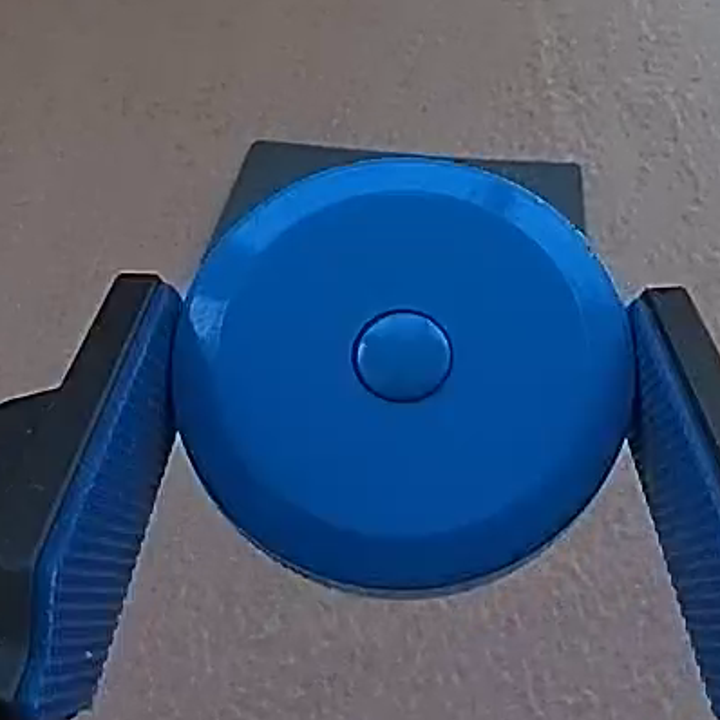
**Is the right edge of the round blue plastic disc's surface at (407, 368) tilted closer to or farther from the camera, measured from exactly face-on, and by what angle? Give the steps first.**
Normal (right, down, forward): [-0.03, -0.24, -0.97]
Result: 0°

